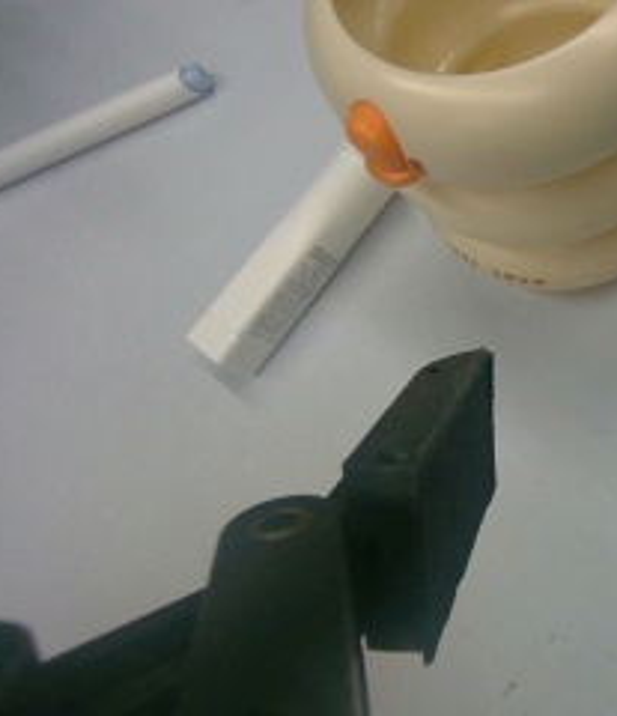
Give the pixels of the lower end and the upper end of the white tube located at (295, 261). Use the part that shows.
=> (216, 363) and (371, 164)
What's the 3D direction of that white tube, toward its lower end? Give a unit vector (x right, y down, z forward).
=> x=-0.56, y=0.81, z=0.16
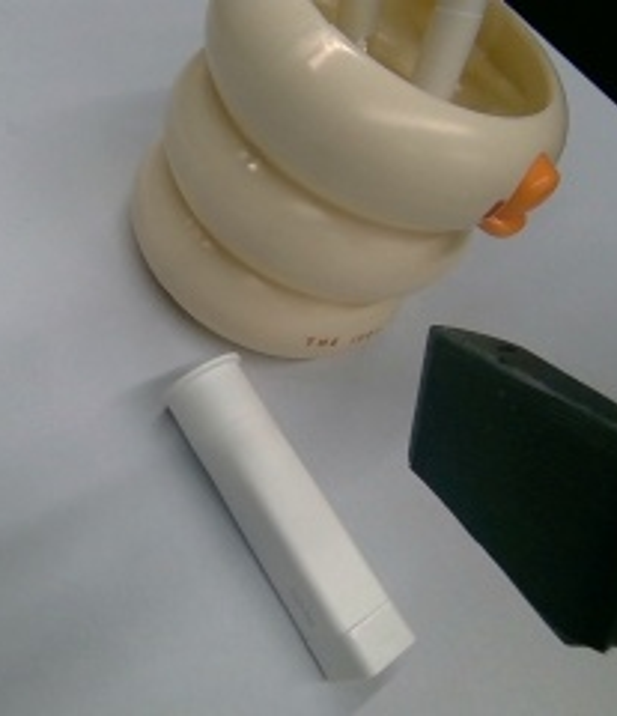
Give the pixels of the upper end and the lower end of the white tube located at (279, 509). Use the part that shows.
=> (197, 368) and (374, 673)
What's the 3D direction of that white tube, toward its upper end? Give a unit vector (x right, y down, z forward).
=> x=-0.52, y=-0.85, z=0.12
